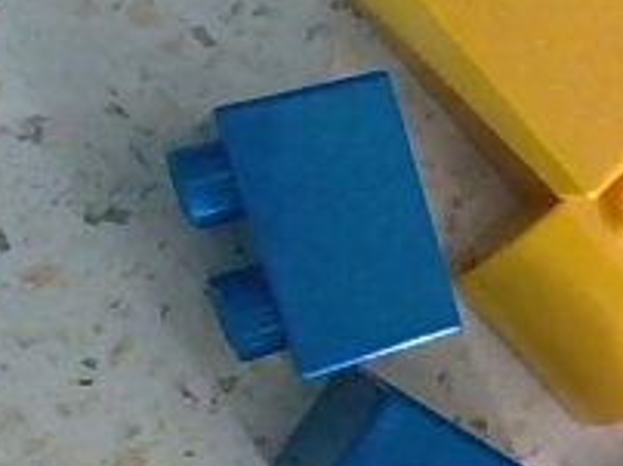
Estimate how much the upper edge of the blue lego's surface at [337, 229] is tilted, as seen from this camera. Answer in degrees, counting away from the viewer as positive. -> -1
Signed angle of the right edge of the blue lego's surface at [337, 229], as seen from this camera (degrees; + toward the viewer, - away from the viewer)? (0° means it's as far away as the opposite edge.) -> -7
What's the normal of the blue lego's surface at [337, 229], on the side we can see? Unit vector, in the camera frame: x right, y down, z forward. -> [0.11, 0.02, -0.99]
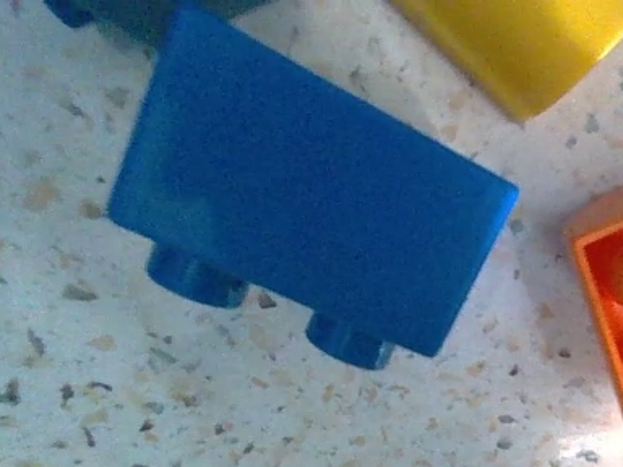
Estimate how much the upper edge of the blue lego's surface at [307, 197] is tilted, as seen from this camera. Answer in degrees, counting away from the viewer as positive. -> -2
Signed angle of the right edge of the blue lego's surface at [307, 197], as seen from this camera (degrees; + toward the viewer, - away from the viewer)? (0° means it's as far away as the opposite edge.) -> 4
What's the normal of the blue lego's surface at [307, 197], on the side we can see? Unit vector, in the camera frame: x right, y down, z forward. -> [-0.06, 0.09, -0.99]
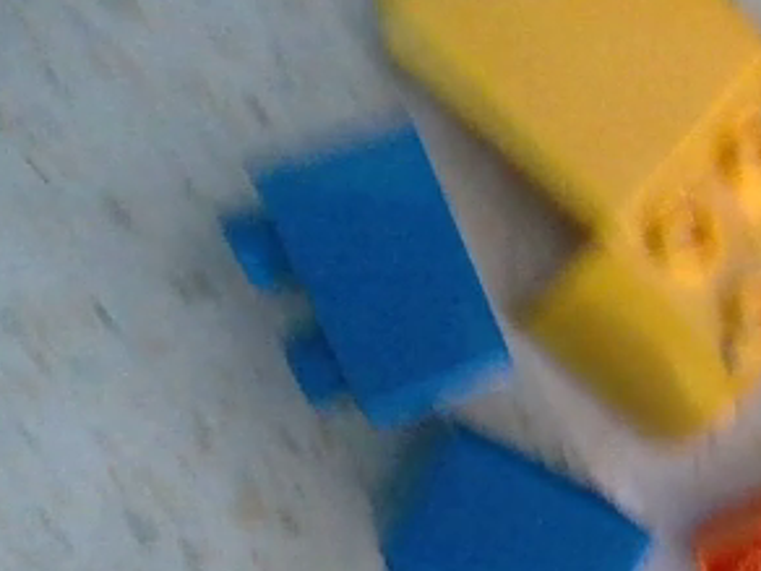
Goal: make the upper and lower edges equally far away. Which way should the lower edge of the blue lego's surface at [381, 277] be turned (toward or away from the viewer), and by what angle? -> turn it 1° away from the viewer
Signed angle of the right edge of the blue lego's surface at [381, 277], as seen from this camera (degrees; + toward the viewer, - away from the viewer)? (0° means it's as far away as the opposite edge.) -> -1
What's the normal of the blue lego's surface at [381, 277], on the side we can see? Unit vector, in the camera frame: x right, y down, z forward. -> [0.02, -0.01, -1.00]
